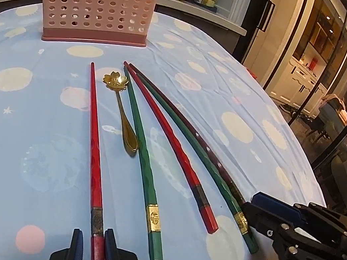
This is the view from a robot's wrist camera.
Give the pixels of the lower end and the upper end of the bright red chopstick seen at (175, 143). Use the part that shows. (213, 232) and (124, 61)
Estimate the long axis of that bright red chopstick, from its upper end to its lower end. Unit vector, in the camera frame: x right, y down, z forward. [0.40, 0.71, -0.58]
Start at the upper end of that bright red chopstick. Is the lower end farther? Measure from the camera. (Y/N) N
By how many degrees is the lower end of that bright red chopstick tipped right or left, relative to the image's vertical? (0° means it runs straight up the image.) 28° right
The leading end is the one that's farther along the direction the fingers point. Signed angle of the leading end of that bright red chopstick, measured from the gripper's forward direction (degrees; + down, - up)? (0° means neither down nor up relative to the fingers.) -44
